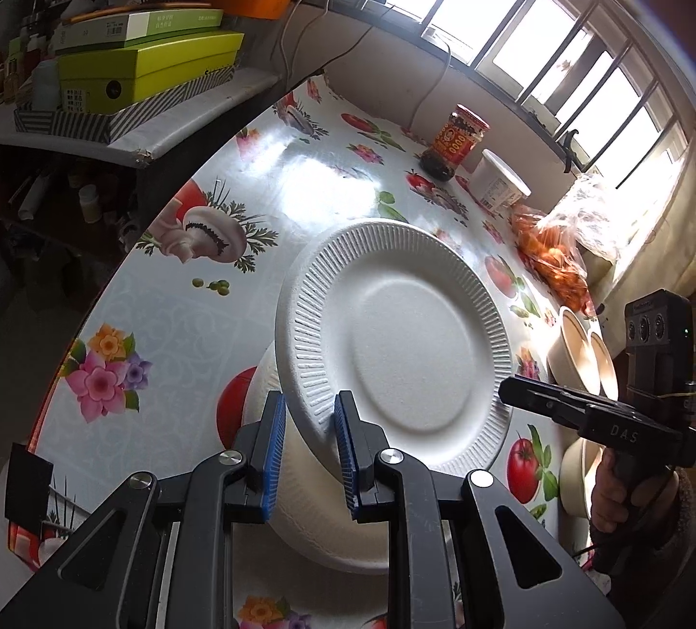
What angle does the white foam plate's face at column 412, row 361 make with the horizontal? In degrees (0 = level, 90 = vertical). 6 degrees.
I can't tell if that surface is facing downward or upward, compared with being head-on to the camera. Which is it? Up.
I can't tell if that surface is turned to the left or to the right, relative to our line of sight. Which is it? Right.
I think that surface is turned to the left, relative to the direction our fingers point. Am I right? Nope.
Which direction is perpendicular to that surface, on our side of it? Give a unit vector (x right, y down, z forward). [0.45, -0.39, -0.80]
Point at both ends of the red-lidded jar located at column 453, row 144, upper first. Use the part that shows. column 474, row 113 and column 431, row 176
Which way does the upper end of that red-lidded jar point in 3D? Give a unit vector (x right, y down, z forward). [0.42, -0.51, -0.75]
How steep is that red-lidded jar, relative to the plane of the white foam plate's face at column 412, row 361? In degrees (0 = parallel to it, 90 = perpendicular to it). 82 degrees.
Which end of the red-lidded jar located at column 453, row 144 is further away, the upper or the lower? Lower.
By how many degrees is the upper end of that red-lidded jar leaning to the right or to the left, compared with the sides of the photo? Right by 35 degrees.
